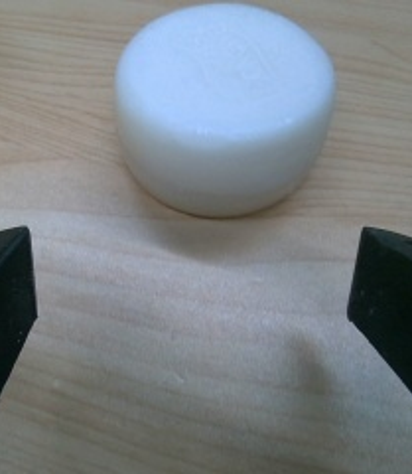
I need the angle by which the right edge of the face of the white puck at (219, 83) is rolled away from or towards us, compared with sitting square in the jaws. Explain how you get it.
Normal (right, down, forward): [0.08, -0.48, -0.87]
Line between the fingertips: [0.99, 0.01, 0.12]
Result: Towards us by 2°.

